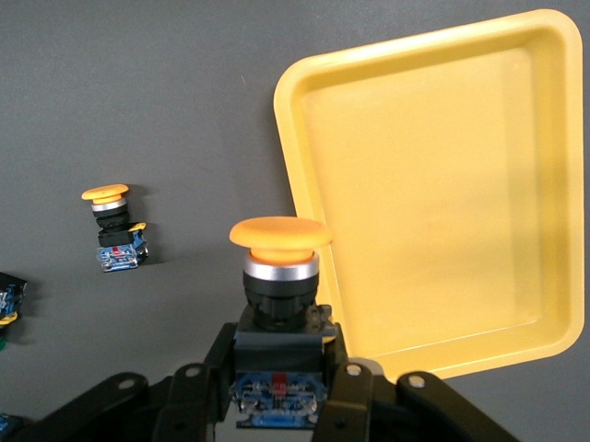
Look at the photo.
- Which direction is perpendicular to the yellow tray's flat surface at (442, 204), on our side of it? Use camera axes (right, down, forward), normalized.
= [0.06, 0.23, -0.97]
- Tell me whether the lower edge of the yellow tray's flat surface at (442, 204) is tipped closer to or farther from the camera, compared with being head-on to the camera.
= Farther
